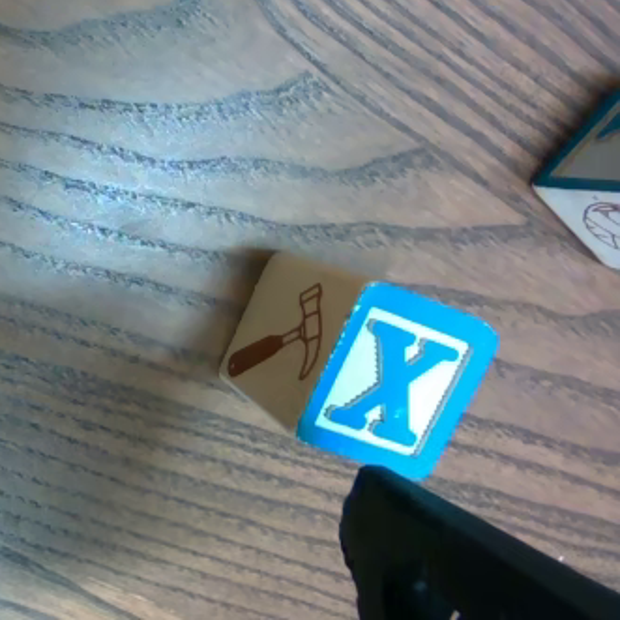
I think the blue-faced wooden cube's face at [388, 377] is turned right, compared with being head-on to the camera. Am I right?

Yes

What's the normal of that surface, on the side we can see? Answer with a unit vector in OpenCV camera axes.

x=0.52, y=0.24, z=-0.82

